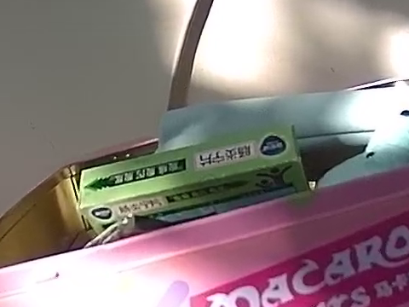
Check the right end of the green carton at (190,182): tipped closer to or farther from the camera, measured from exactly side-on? Closer to the camera
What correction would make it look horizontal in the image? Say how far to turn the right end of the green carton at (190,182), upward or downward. Turn it downward by 11°
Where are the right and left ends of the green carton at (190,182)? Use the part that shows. (302,160) and (78,204)
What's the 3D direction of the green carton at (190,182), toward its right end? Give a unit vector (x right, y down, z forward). x=0.97, y=-0.19, z=-0.16
